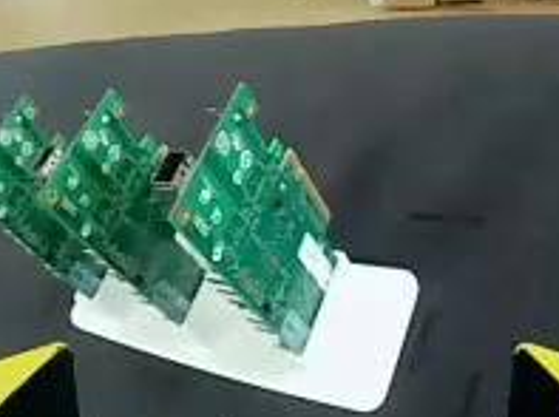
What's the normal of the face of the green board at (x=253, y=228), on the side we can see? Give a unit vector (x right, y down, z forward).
[0.84, 0.09, -0.54]
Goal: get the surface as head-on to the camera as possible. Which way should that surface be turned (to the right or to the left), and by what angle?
Turn it 55 deg left.
